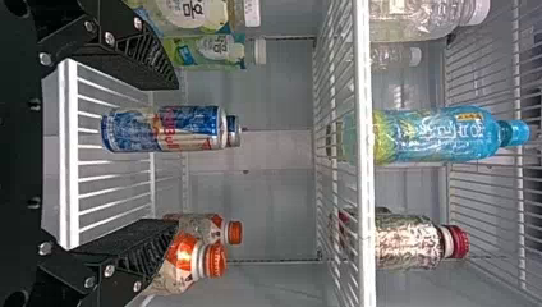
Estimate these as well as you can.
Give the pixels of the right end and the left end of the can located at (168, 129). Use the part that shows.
(226, 128) and (101, 131)
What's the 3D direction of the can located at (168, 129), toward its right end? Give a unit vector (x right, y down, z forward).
[1.00, -0.02, -0.01]
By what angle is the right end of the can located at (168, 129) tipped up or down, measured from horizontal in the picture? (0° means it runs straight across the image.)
1 deg up
